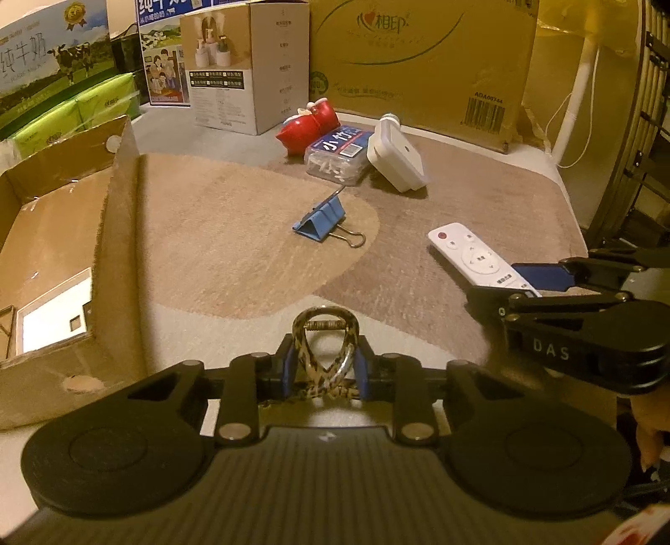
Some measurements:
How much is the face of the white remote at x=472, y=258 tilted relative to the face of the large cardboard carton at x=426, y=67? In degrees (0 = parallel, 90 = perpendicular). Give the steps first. Normal (right, down, forward): (-0.12, -0.67, -0.73)
Other normal: (-0.38, 0.68, -0.62)
Result: 87°
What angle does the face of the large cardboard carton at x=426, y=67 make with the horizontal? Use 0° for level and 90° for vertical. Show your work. Normal (right, down, forward): (-0.38, 0.68, -0.62)
Up: (0.05, -0.66, -0.75)
Result: 90°
